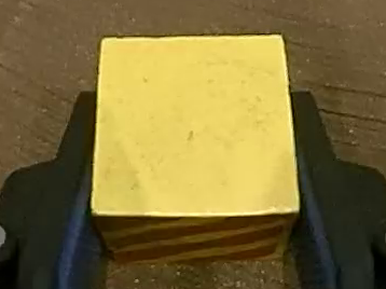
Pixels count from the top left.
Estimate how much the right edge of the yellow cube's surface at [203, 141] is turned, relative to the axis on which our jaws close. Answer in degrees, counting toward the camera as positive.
0

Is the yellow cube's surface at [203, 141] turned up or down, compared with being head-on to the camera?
up

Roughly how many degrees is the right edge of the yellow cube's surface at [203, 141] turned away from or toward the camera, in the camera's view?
0 degrees

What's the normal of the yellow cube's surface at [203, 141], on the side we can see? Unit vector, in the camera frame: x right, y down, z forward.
[-0.01, -0.35, -0.94]

